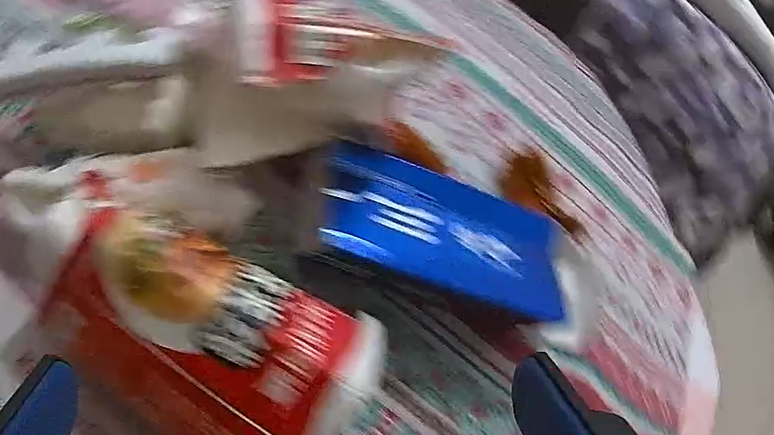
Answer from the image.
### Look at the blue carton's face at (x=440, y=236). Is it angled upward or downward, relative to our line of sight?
Up.

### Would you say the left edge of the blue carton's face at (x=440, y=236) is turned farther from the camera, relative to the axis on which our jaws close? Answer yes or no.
No.

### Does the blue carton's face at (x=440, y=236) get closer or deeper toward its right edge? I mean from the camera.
Deeper.

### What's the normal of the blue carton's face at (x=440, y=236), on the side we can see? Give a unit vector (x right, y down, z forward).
[0.42, -0.58, -0.70]

